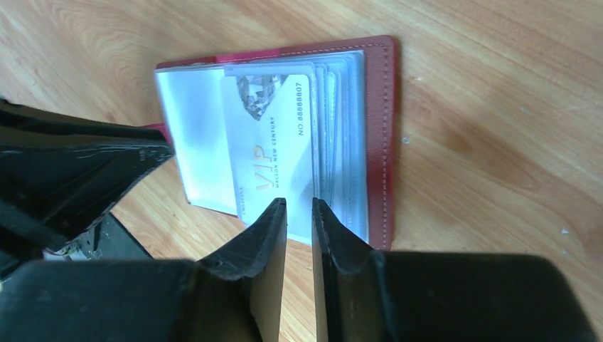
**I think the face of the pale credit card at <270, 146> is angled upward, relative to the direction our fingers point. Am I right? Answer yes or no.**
yes

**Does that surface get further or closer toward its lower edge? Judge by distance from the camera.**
further

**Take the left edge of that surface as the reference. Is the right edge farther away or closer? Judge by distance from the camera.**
closer

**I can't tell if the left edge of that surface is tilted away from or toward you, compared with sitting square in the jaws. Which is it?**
away

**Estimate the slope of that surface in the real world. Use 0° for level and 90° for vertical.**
1 degree

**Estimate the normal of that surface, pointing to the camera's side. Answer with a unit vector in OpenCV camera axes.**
x=-0.50, y=0.33, z=-0.80

